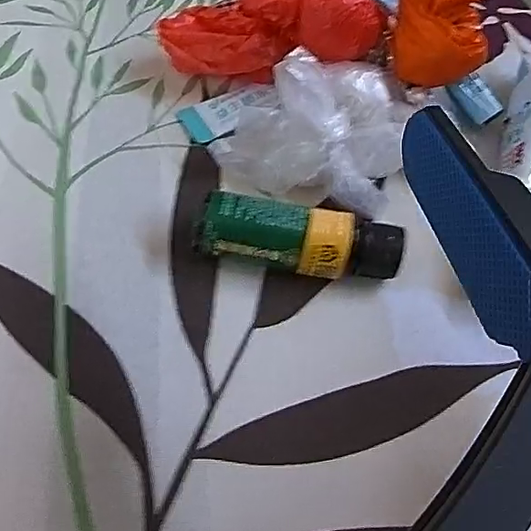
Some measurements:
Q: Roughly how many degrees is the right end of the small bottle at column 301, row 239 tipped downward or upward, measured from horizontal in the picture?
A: 12 degrees down
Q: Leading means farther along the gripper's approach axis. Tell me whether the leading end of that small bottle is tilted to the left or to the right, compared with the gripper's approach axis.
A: left
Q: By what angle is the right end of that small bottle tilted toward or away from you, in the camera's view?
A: 8 degrees away
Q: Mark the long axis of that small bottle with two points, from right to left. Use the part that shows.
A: column 402, row 257 and column 200, row 216
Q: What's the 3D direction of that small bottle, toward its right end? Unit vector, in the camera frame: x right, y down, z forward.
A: x=0.97, y=0.24, z=0.09
